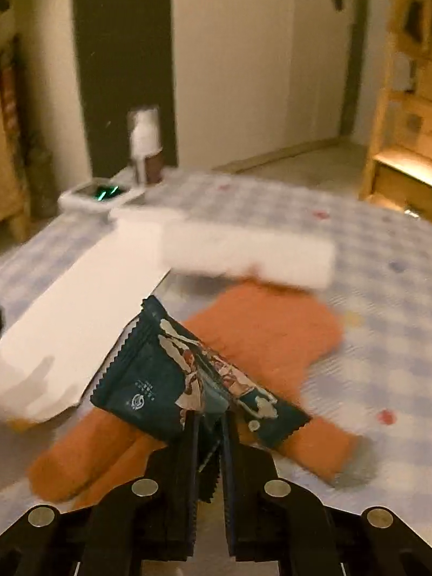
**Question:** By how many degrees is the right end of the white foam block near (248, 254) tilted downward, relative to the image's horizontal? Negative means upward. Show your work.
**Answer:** Ends: right (334, 270); left (162, 242)
Result: 9

